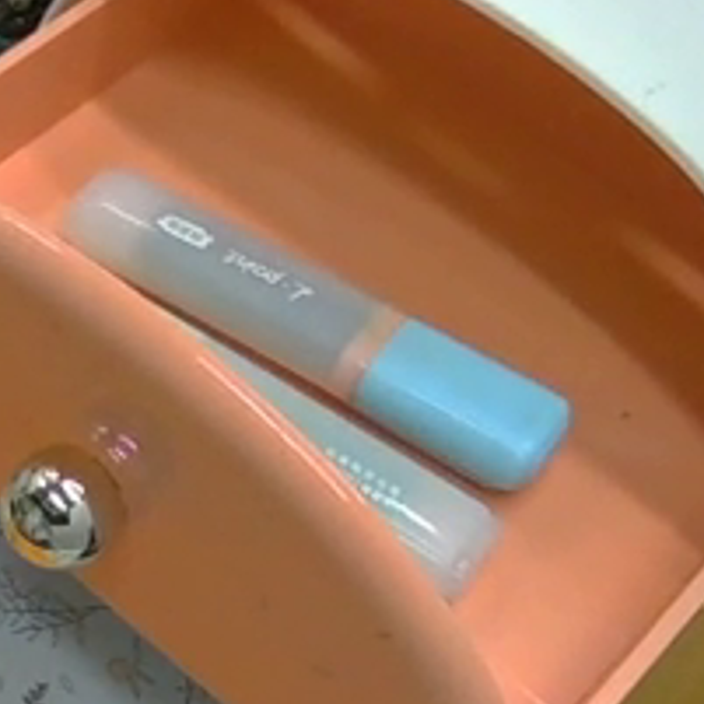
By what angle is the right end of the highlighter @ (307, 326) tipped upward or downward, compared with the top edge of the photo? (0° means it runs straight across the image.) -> down by 29°
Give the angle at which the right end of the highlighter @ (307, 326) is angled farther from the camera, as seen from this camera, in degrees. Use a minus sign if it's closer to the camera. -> -17
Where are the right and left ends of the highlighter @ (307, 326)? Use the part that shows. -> (547, 460) and (75, 198)
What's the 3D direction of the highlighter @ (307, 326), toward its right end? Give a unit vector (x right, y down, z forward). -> [0.84, 0.49, -0.25]
